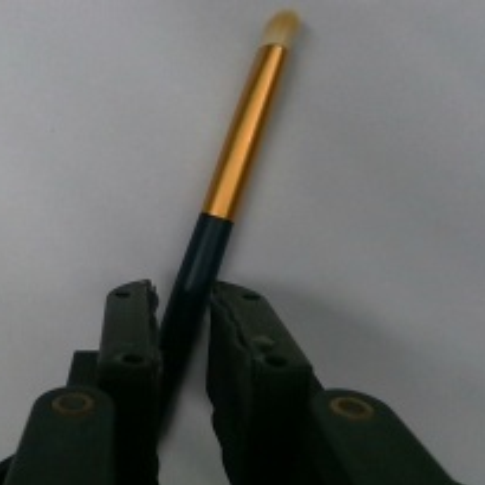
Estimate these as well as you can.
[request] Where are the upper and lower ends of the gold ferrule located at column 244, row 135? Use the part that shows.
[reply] column 275, row 44 and column 216, row 217
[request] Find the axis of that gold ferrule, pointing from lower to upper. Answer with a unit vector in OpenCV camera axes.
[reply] (0.32, -0.95, 0.03)
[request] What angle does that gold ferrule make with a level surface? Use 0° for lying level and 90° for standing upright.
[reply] 1 deg
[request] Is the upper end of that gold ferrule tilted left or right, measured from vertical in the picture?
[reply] right
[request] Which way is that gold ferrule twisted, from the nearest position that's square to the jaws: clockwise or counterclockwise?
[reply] clockwise
